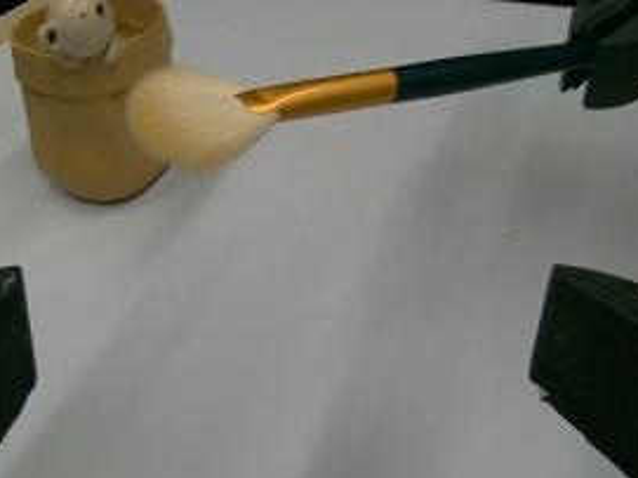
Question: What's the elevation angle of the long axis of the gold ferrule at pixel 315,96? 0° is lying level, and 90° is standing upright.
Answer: 9°.

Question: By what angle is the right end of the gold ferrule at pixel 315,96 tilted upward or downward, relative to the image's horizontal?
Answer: Upward by 7°.

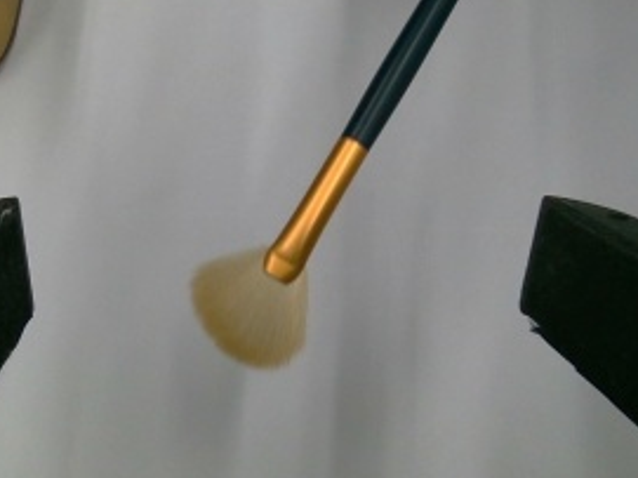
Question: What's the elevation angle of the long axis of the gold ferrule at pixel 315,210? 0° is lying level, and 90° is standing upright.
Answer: 6°.

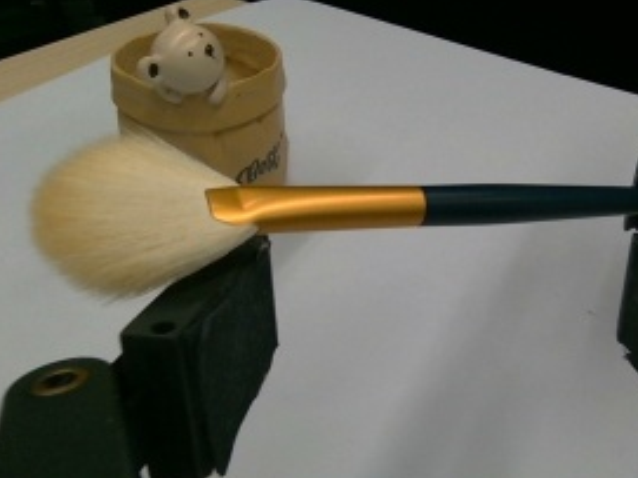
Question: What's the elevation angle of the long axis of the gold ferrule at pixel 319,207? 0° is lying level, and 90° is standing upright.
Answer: 10°.

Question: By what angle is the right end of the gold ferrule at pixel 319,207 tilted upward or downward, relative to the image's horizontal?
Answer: Upward by 1°.

